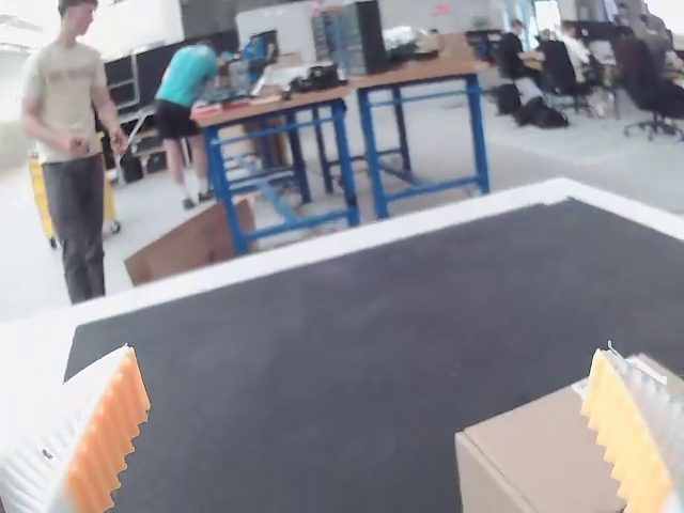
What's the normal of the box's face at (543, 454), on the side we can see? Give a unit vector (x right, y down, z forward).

(-0.19, -0.92, -0.35)

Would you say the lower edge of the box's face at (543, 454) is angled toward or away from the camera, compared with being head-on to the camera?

toward the camera

